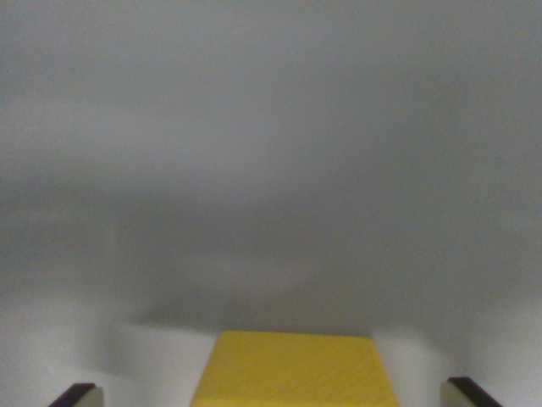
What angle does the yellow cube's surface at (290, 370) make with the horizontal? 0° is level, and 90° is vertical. 90 deg
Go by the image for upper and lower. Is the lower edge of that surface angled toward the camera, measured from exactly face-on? yes
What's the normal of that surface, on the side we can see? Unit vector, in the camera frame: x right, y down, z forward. (0.04, -0.99, -0.11)
